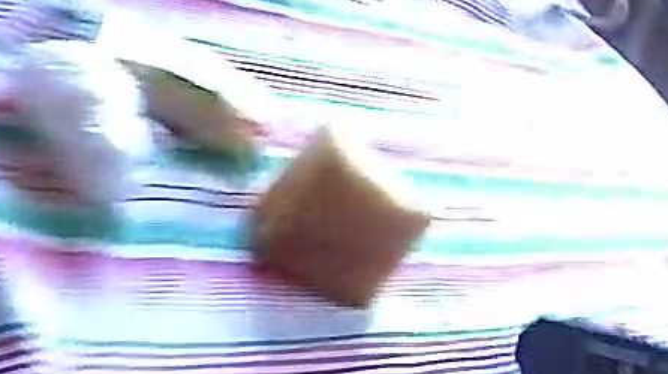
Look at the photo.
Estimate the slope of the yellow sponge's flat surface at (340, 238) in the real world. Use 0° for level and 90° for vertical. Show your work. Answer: Normal (right, down, forward): (0.04, 0.55, -0.84)
Up: (0.56, -0.65, -0.52)
Result: 84 degrees
